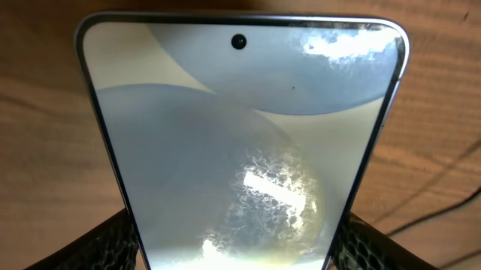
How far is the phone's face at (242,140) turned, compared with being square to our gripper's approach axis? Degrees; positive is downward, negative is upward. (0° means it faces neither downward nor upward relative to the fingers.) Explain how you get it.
Normal (right, down, forward): x=-0.03, y=0.47, z=-0.88
Fingers: x=0.01, y=-0.44, z=0.90
Result: 2
